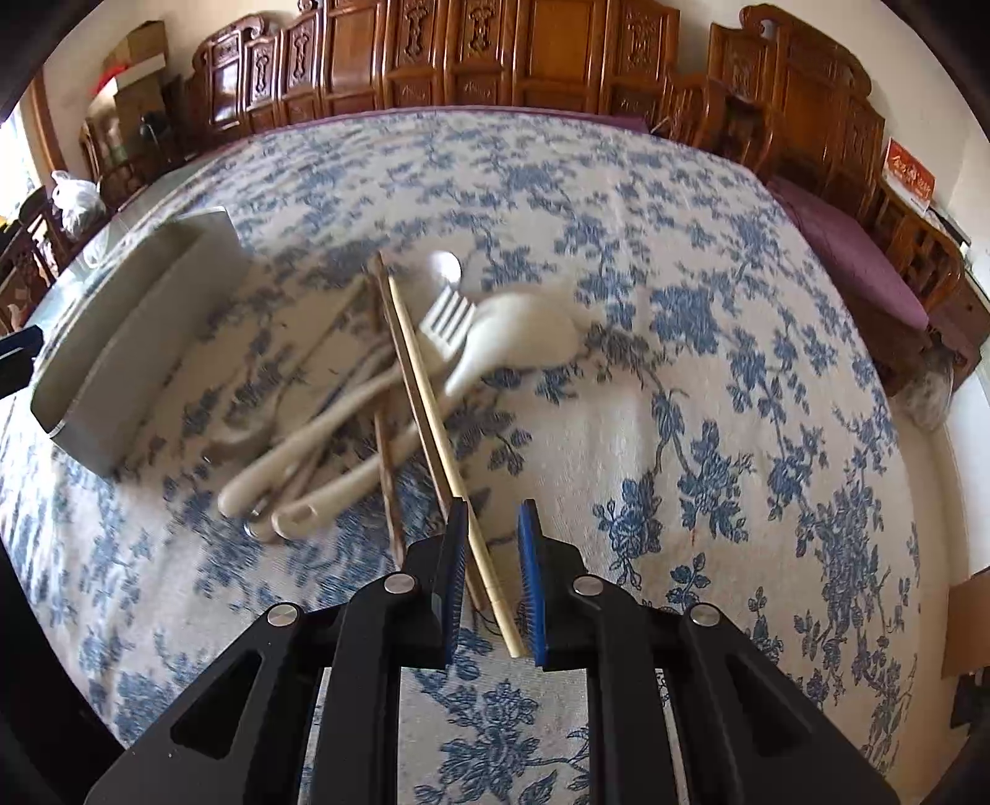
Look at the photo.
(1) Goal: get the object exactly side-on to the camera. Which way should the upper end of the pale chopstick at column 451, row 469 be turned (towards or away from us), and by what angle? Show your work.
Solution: Ends: upper column 392, row 276; lower column 520, row 656
Axis, lower to upper (right, down, forward): (-0.34, -0.81, 0.47)
Result: Turn it 29 deg towards us
